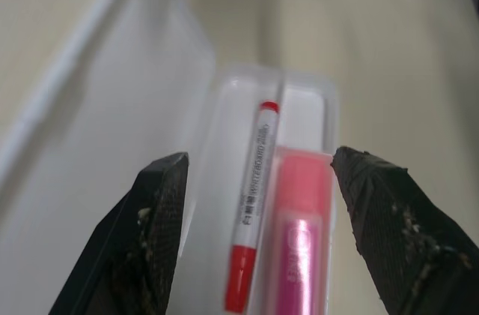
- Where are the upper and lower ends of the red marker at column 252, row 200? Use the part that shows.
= column 268, row 101 and column 234, row 312
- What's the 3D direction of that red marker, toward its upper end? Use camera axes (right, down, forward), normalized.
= (0.18, -0.91, 0.37)
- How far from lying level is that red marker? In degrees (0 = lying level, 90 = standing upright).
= 2 deg
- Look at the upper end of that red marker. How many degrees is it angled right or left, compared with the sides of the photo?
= 9 deg right
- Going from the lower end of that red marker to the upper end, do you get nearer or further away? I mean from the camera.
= Further away
